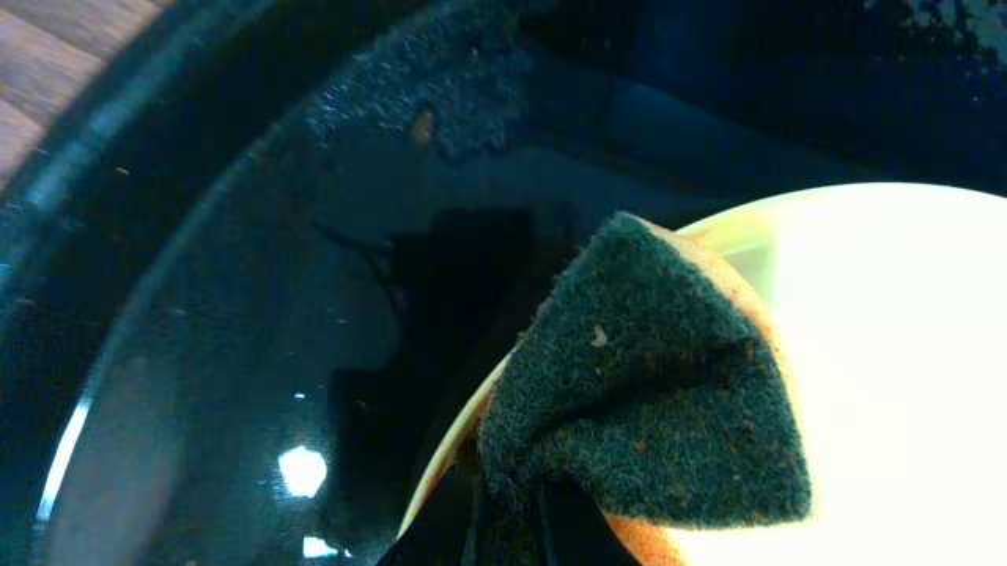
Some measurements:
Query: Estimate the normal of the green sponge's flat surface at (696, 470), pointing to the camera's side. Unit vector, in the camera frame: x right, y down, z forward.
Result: x=-0.06, y=0.07, z=-1.00
